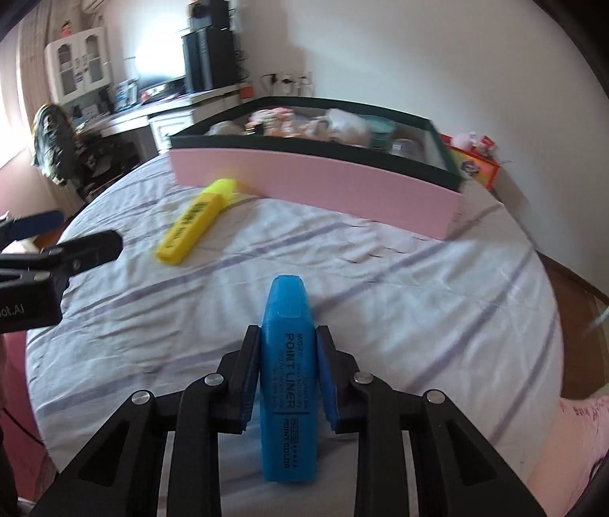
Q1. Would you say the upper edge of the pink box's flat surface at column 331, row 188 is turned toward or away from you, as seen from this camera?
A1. Toward.

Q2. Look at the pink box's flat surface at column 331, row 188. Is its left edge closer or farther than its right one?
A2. Farther.

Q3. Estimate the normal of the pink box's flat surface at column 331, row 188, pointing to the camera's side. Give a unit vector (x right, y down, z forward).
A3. [-0.34, 0.66, -0.67]

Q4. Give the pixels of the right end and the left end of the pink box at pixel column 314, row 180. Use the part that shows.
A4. column 455, row 223 and column 167, row 161

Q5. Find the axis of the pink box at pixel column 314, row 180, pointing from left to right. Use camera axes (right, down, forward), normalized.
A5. [0.94, 0.28, -0.20]

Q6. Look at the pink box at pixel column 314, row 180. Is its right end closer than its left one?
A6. Yes.

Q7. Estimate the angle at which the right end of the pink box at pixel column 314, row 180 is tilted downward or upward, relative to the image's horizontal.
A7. 12 degrees down.

